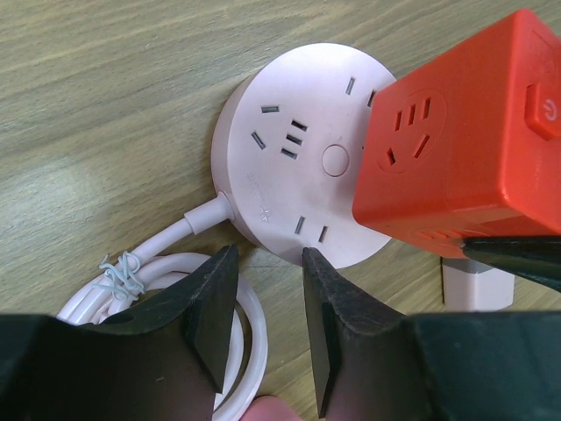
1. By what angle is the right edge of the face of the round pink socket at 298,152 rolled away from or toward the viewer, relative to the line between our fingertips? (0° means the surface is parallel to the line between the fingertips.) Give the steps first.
Normal (right, down, forward): [0.37, 0.09, -0.93]
Line between the fingertips: [1.00, -0.01, -0.01]
Result: 22° away
